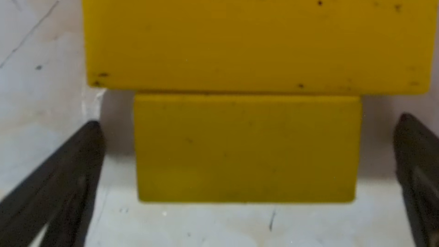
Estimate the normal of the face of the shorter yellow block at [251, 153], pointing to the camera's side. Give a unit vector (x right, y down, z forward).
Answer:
x=-0.04, y=0.55, z=-0.83
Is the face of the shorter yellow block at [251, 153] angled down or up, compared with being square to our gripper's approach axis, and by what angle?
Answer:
18 degrees up
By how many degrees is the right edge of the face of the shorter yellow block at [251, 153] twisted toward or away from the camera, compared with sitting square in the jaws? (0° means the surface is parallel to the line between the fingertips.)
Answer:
1 degree away
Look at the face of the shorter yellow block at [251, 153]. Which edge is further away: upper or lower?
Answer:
Lower
